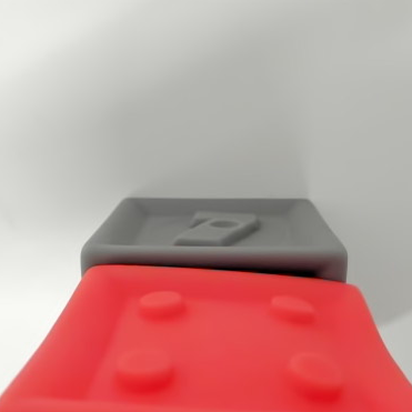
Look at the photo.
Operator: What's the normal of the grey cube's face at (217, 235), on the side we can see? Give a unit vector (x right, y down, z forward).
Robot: (-0.01, -0.98, -0.19)
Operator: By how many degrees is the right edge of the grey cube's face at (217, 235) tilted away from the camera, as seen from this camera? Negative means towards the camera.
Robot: -1
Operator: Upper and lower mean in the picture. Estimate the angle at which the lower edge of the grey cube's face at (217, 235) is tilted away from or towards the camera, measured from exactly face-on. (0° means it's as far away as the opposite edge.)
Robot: 76° towards
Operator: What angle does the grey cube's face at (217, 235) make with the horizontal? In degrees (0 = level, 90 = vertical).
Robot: 89°
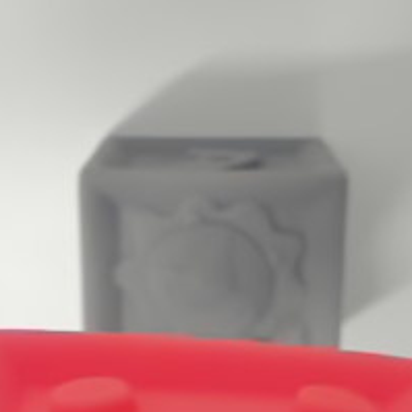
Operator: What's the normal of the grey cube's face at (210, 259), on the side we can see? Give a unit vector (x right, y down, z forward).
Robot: (-0.05, 0.19, -0.98)
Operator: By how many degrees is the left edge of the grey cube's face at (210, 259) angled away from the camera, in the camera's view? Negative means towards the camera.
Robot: 3
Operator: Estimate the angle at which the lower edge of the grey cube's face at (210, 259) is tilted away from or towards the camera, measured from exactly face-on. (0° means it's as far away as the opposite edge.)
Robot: 14° away
